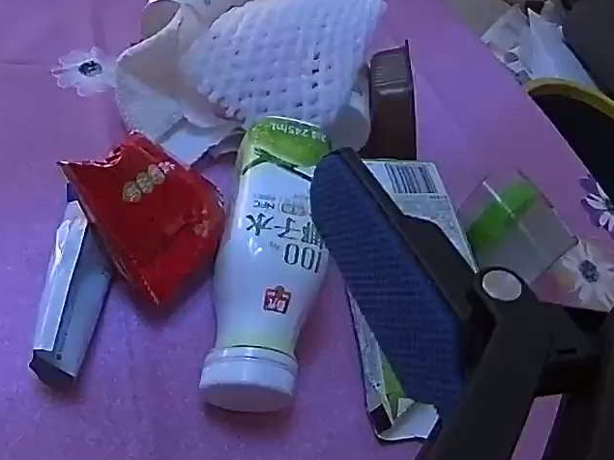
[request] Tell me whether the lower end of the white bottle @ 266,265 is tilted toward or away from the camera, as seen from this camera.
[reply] toward
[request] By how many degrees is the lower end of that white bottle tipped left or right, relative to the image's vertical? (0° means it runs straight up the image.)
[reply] 5 deg left
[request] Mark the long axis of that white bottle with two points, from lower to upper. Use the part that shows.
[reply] 247,411 and 275,117
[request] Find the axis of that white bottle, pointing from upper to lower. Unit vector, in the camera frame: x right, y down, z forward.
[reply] (0.00, 0.86, -0.51)
